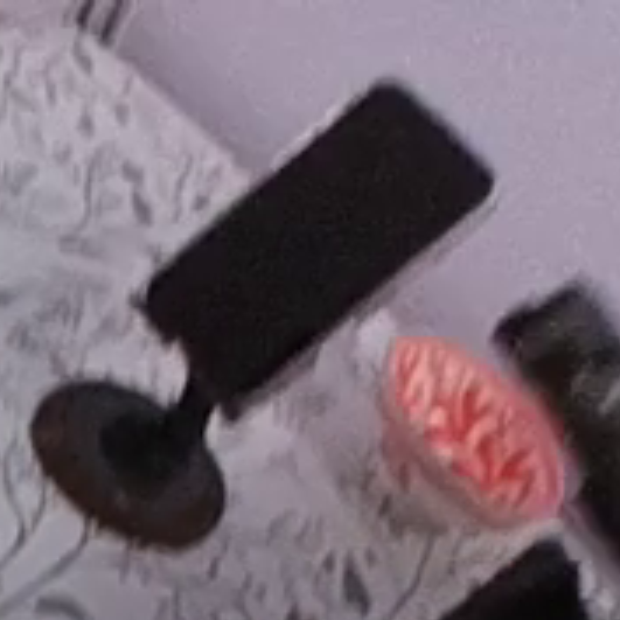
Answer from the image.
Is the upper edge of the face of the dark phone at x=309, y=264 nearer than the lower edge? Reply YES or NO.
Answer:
NO
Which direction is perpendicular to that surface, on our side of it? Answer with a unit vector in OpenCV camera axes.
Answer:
x=-0.30, y=-0.39, z=-0.87
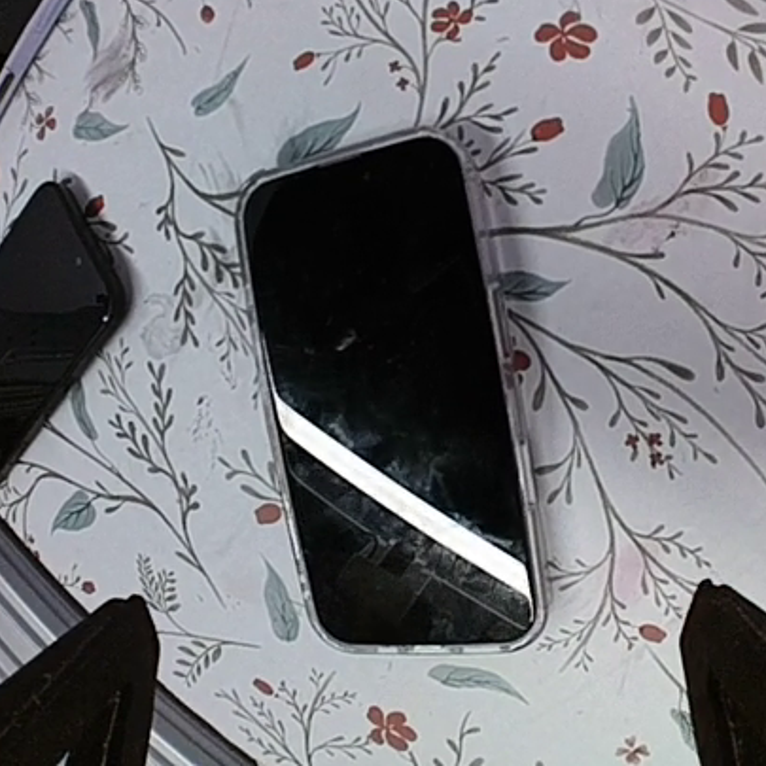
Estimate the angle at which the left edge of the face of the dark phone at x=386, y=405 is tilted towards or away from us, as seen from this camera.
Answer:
Away by 20 degrees.
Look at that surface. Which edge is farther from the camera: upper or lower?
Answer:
Lower.
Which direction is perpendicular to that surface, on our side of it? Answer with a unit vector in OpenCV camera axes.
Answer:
x=-0.35, y=0.11, z=-0.93
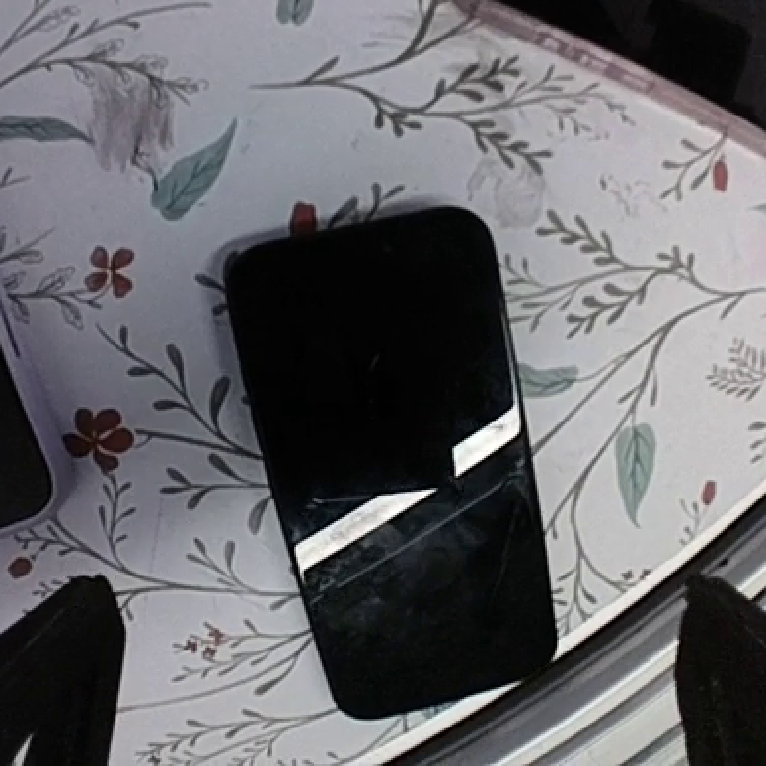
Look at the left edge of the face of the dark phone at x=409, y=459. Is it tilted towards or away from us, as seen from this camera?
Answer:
Towards.
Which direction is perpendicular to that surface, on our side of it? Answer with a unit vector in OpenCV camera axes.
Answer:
x=0.15, y=0.16, z=-0.98
